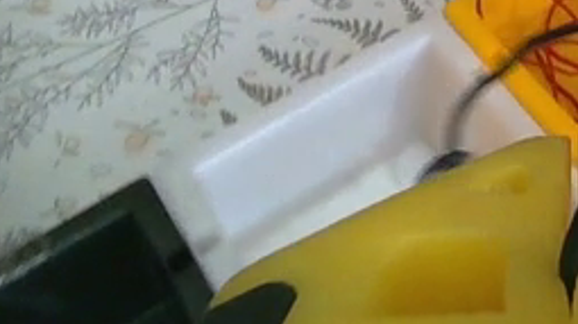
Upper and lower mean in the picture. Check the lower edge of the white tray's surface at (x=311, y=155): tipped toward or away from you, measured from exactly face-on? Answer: Away.
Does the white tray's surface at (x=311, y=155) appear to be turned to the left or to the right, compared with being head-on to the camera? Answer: Right.
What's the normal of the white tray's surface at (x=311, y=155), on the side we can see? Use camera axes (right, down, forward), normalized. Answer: [0.50, 0.74, -0.45]
